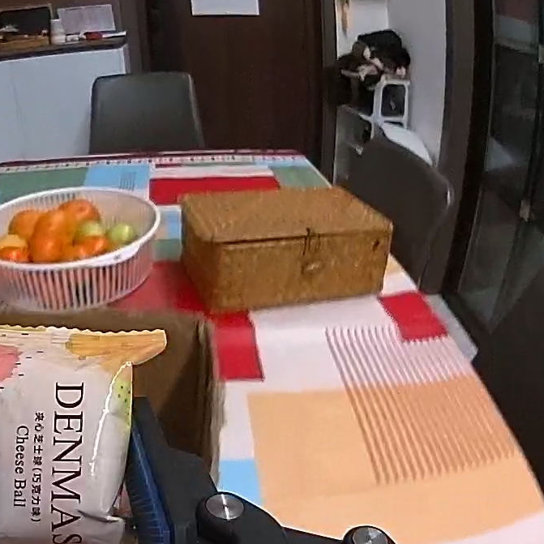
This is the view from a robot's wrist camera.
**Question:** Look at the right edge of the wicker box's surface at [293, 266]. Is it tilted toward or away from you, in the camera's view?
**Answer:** away from me

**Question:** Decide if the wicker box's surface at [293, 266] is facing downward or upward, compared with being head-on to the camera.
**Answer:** downward

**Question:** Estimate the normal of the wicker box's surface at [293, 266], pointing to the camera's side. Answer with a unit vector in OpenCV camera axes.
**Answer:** x=0.37, y=0.44, z=-0.82

